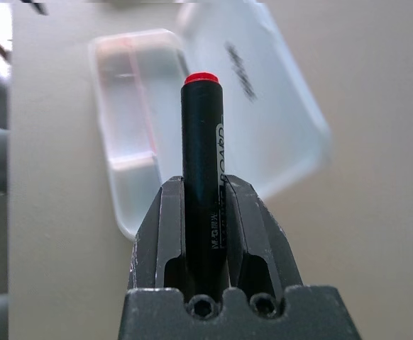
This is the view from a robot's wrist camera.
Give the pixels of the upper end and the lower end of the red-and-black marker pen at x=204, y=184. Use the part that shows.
x=201, y=72 and x=208, y=299
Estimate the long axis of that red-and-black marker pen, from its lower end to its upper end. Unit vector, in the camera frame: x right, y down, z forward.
[-0.03, -0.99, 0.13]
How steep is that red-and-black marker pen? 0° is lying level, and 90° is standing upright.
16°
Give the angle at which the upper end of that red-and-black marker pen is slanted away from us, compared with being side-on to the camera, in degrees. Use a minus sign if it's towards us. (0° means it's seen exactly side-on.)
5
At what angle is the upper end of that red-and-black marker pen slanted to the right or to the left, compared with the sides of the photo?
left by 2°
